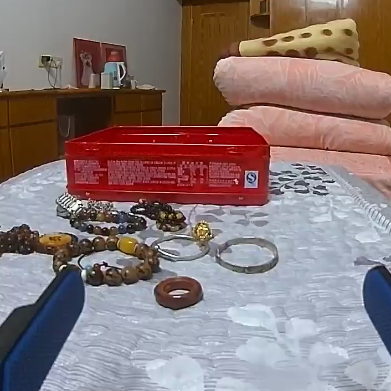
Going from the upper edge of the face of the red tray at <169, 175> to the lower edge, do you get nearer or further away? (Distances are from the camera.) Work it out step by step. Normal (right, down, forward): [-0.07, 0.27, -0.96]
Result: further away
